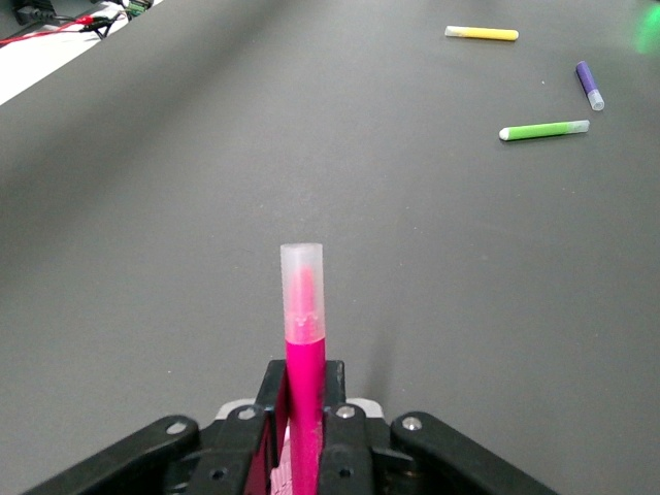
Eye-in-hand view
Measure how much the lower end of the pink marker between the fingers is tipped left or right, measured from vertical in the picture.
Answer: Right by 1°.
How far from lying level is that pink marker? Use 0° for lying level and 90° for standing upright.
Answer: 43°.
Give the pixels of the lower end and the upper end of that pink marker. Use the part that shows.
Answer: (308,494) and (304,244)
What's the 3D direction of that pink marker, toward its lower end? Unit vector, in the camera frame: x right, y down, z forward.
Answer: x=0.01, y=1.00, z=0.05
